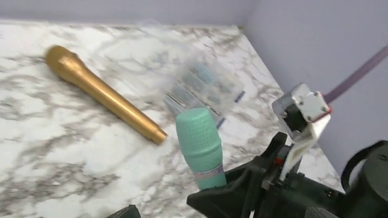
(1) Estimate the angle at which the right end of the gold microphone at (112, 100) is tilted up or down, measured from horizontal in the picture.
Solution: down by 37 degrees
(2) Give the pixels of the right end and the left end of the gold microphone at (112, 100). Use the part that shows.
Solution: (164, 140) and (47, 50)
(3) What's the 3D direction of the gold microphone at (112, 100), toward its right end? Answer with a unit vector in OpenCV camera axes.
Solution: x=0.78, y=0.63, z=0.01
